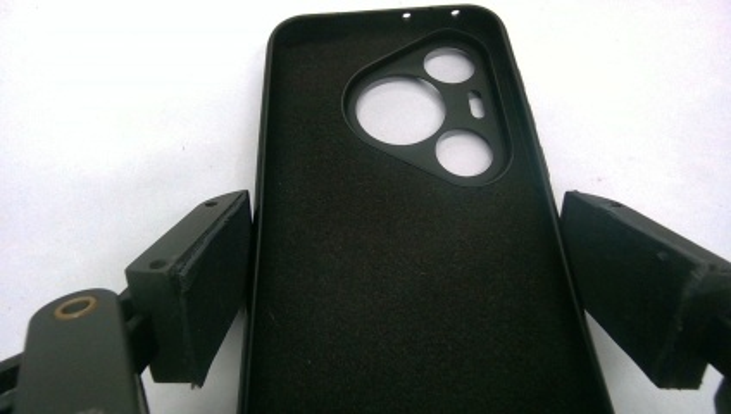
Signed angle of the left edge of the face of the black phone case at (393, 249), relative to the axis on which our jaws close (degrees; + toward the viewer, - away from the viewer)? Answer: -1
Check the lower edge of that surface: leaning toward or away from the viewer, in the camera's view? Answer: toward the viewer
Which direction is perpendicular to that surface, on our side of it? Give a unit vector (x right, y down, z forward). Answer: (-0.02, -0.43, -0.90)
